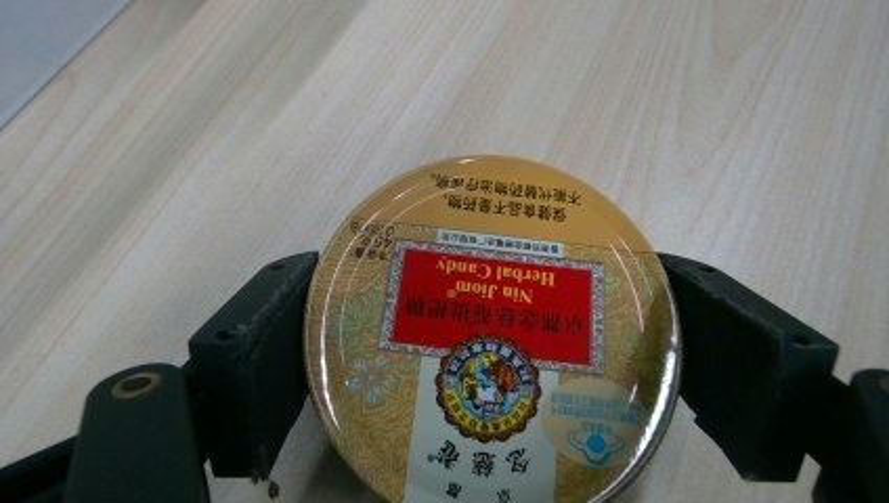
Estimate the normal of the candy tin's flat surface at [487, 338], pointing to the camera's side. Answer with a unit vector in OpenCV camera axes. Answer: [0.03, -0.35, -0.94]
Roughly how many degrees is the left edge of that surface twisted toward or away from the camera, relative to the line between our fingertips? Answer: 2 degrees toward the camera
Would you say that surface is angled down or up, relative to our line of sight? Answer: up
